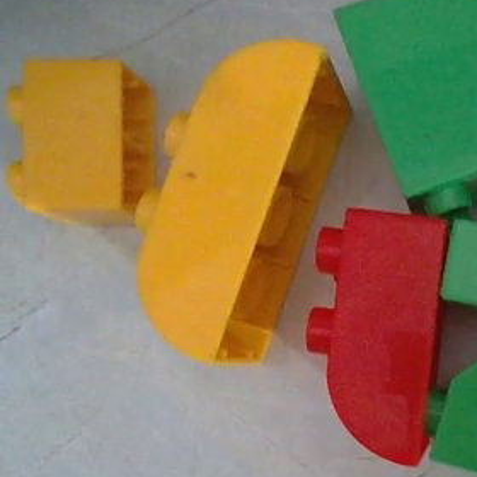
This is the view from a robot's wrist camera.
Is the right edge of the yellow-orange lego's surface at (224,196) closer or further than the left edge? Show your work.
Normal (right, down, forward): [-0.29, -0.16, -0.94]
Result: Closer.

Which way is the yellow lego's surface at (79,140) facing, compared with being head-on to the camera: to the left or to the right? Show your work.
Normal (right, down, forward): [-0.32, -0.19, -0.93]
Result: Left.

